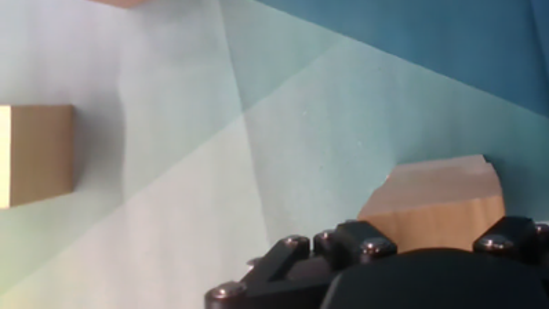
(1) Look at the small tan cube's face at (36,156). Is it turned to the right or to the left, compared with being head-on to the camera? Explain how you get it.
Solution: Normal (right, down, forward): (0.95, -0.01, -0.30)
Result: right
